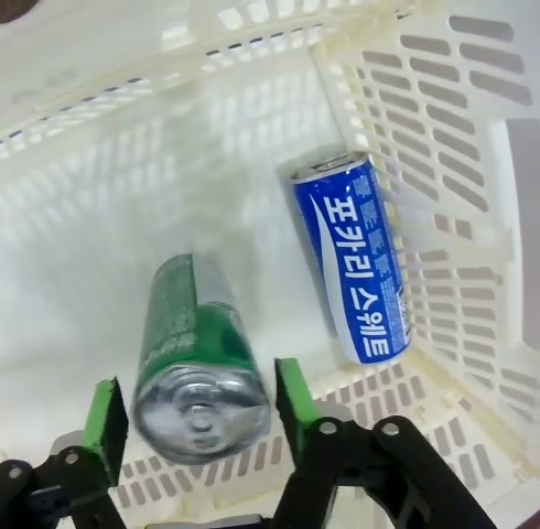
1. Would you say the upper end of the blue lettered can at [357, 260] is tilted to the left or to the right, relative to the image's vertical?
to the left
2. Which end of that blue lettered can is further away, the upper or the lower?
the lower end
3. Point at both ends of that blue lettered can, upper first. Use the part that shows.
[328, 160] and [379, 362]
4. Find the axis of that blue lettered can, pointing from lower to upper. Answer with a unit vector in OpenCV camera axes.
x=-0.30, y=-0.91, z=-0.28
